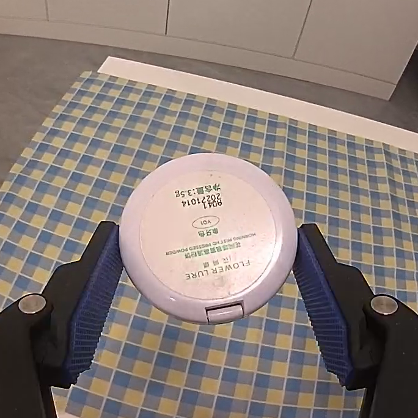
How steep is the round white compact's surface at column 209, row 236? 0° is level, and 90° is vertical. 17°
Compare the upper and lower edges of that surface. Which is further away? the upper edge
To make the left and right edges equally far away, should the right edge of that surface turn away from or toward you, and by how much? 0°
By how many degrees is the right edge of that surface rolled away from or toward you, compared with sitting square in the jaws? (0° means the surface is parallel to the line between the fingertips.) toward me by 2°
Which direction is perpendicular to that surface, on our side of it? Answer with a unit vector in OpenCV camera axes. [0.00, -0.31, -0.95]
